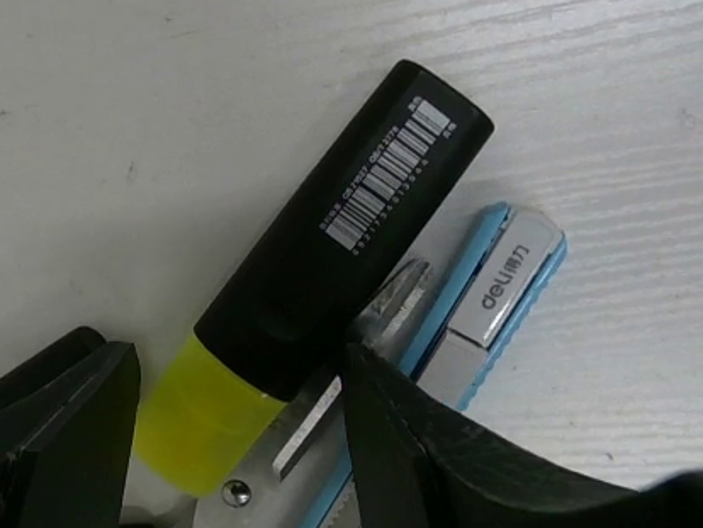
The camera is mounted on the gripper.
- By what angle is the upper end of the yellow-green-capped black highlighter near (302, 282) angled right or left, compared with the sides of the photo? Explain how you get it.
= Ends: upper (448, 85); lower (160, 474)
Result: 36 degrees right
